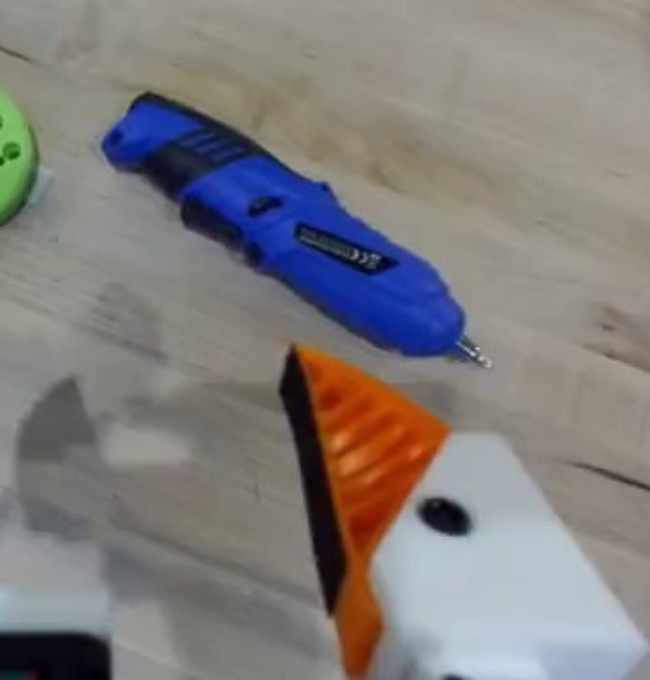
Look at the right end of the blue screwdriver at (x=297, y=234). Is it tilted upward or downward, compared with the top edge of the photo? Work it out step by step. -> Ends: right (x=487, y=370); left (x=122, y=110)
Result: downward
